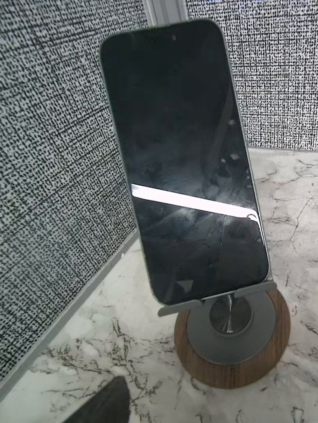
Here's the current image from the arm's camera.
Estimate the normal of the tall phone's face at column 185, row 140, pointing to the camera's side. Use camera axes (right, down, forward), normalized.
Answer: [-0.22, 0.02, -0.98]
